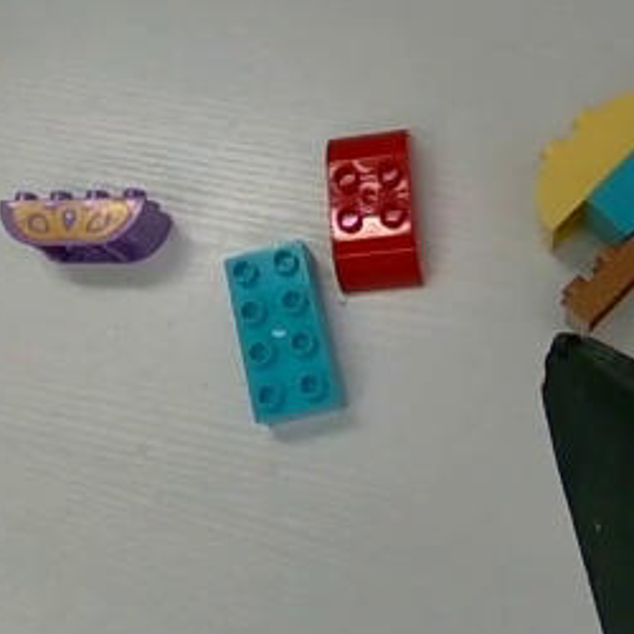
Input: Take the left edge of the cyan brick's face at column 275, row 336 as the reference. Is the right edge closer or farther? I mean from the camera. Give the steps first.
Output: Normal (right, down, forward): x=-0.17, y=-0.18, z=-0.97
Result: Closer
